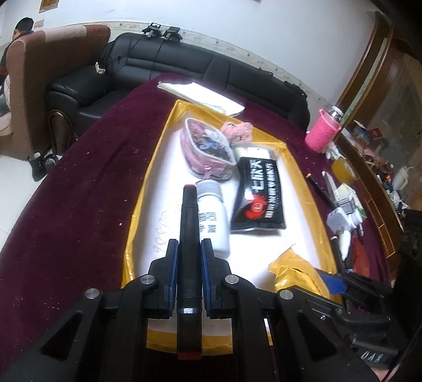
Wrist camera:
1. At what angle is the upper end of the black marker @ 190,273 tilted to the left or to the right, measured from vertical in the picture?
0°.
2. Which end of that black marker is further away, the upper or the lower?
Upper.
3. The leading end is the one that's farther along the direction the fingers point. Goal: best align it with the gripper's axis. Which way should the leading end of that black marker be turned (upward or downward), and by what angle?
Turn it down by 28°.
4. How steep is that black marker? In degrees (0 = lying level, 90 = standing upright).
8°.
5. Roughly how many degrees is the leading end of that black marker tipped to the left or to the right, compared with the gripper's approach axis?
Right by 1°.
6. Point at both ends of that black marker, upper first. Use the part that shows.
190,184 and 189,359
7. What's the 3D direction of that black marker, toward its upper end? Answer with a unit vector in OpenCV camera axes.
(-0.08, -0.65, 0.75)
